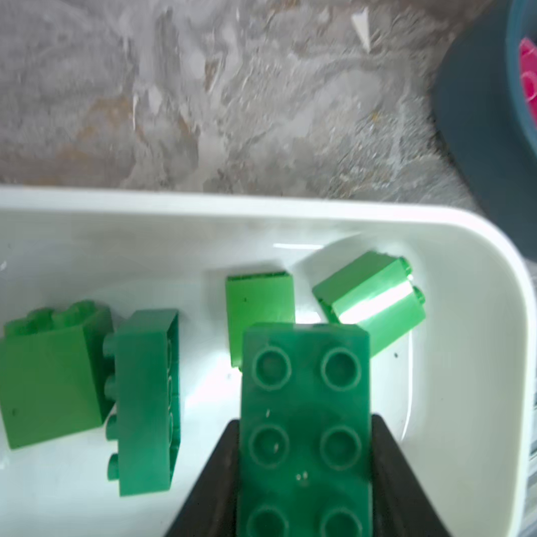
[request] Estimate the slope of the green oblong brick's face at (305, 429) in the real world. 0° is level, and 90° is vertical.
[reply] 18°
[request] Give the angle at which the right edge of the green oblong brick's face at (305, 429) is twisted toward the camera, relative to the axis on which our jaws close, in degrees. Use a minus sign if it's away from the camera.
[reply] 3
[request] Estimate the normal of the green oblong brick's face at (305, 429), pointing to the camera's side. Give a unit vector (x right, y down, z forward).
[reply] [-0.13, -0.03, -0.99]
